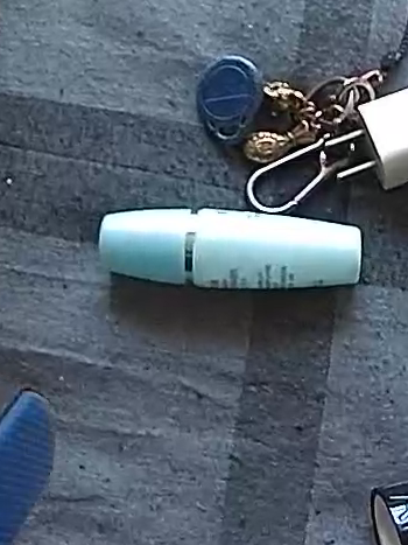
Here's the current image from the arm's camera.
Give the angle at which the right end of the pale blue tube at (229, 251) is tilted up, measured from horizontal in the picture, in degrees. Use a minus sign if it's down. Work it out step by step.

Ends: right (361, 258); left (97, 243)
Result: -3

